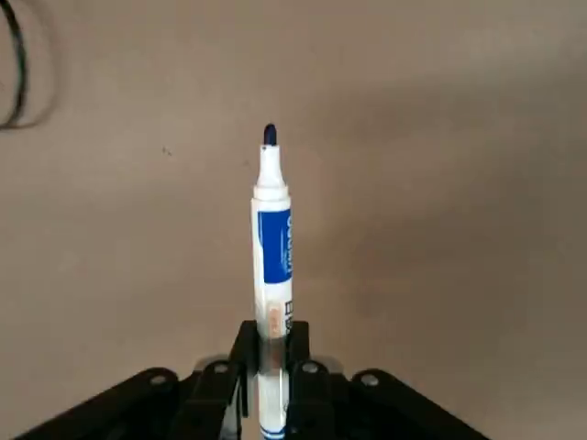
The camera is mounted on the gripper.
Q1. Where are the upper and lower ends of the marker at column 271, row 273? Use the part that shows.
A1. column 270, row 124 and column 273, row 439

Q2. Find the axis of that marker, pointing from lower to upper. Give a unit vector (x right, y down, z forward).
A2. x=0.00, y=-0.98, z=-0.19

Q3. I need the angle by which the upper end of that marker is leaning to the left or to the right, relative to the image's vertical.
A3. 1 degree to the left

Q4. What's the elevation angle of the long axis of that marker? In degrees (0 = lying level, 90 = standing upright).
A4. 3 degrees

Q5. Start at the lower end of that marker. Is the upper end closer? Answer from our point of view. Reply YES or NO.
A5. YES

